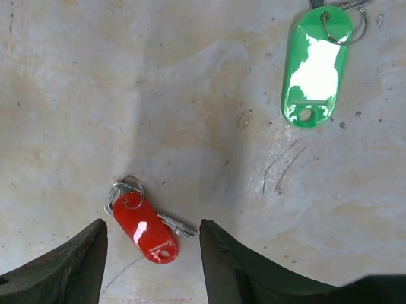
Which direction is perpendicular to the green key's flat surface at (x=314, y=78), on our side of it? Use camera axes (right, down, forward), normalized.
(-0.10, 0.34, -0.94)
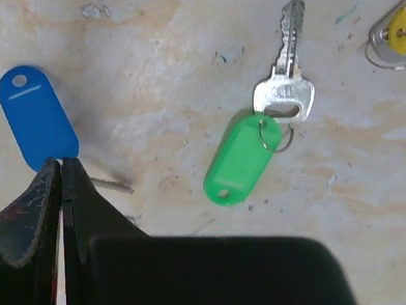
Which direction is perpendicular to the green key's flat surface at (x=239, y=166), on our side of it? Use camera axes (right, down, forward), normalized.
(0.15, 0.51, -0.85)
